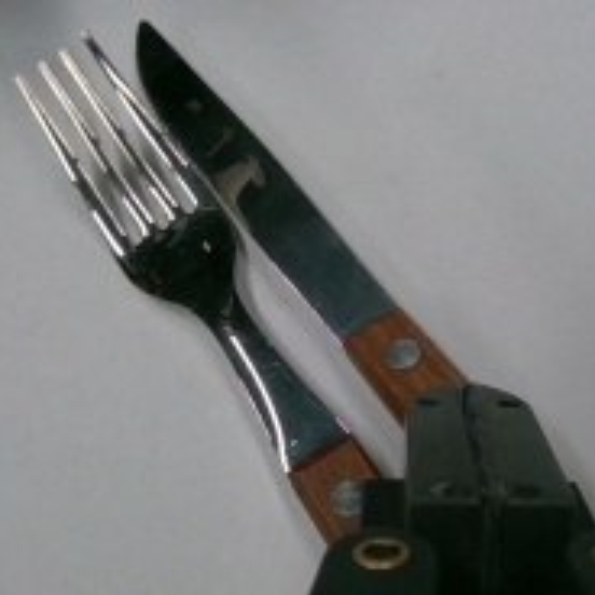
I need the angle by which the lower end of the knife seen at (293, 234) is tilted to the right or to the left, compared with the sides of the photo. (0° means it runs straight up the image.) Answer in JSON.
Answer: {"direction": "right", "degrees": 40}
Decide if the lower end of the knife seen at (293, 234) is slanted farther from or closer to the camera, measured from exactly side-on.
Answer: Closer.
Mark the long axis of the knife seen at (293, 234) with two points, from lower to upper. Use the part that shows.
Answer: (434, 404) and (130, 35)
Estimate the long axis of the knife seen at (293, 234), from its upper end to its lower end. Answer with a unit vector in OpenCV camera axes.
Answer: x=0.50, y=0.65, z=-0.58
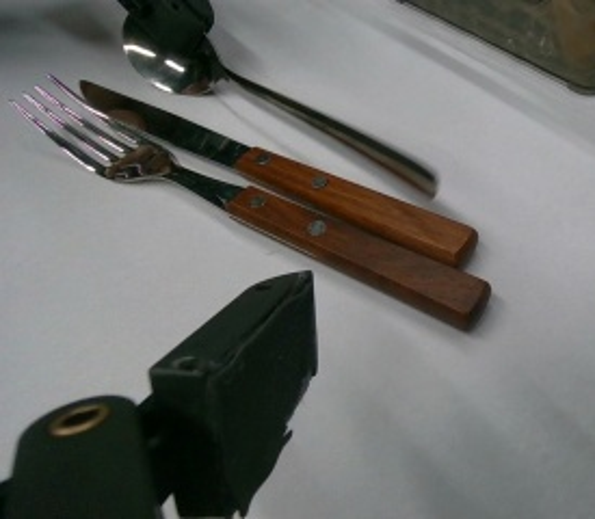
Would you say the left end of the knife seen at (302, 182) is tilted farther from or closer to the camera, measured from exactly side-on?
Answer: Farther.
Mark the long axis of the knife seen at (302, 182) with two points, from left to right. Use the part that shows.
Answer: (77, 91) and (472, 252)
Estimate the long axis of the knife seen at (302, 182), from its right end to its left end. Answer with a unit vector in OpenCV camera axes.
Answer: x=-0.73, y=-0.37, z=0.58
